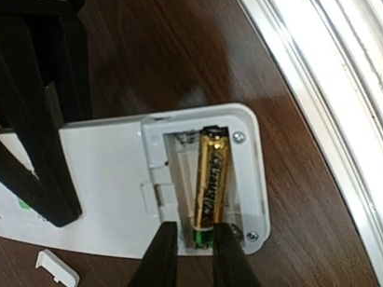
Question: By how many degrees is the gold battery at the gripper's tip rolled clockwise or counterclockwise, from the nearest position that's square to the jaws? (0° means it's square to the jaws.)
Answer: 6 deg clockwise.

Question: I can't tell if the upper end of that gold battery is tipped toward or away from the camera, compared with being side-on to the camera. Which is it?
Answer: Toward the camera.

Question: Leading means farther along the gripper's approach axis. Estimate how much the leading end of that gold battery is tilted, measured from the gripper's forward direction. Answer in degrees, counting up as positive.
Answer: 70

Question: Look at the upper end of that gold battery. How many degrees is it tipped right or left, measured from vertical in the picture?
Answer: 8 deg right.

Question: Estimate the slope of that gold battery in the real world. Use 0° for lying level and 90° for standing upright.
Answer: 2 deg.

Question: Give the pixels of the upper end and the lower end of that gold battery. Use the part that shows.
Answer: (218, 127) and (202, 247)

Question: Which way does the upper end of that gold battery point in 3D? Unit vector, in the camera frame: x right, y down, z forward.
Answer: (0.10, -0.95, -0.30)

